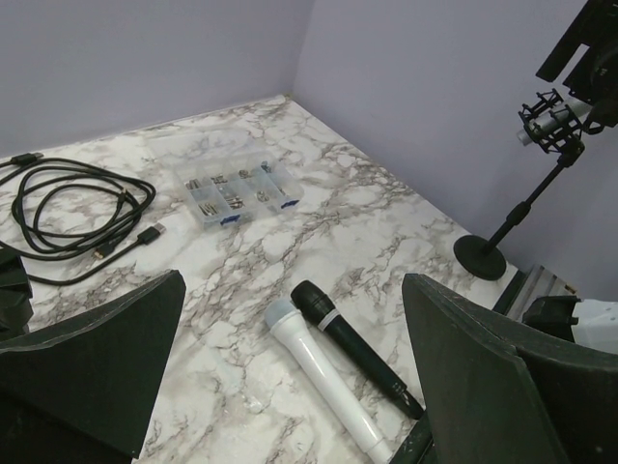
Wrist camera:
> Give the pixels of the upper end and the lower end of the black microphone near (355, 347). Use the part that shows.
(296, 286) and (421, 416)
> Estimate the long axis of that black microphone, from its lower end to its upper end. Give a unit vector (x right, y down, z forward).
x=-0.69, y=-0.67, z=0.28
